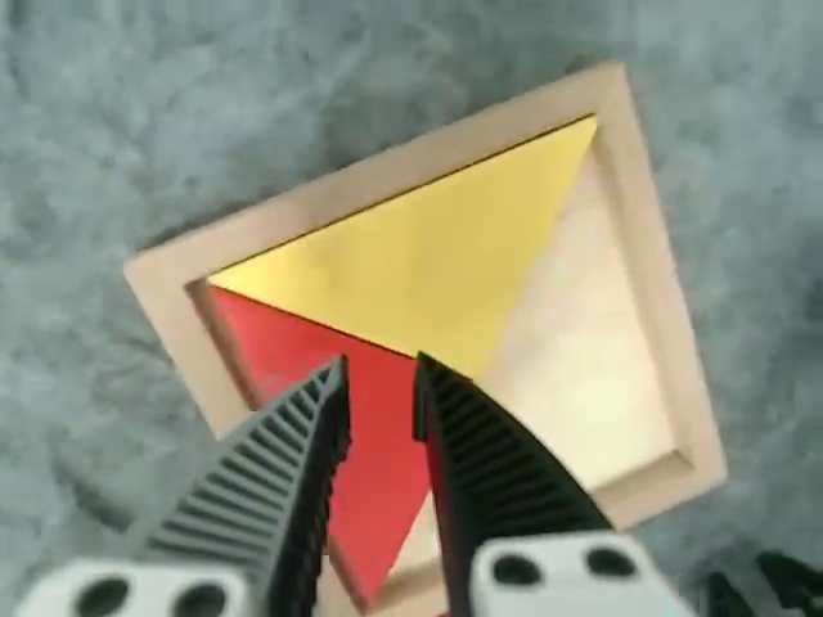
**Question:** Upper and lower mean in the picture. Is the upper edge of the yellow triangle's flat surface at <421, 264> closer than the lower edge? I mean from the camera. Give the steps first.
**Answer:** Normal (right, down, forward): x=0.11, y=0.27, z=-0.96
Result: Yes

